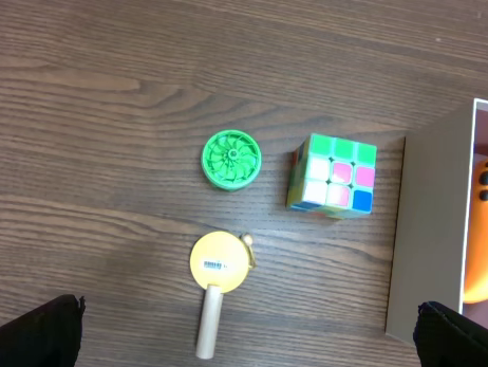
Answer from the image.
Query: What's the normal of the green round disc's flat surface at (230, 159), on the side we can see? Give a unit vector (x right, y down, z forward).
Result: [0.11, -0.19, -0.97]
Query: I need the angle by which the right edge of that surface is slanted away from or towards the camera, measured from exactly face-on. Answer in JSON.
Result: {"direction": "away", "degrees": 4}
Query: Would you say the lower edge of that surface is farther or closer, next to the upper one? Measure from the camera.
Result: closer
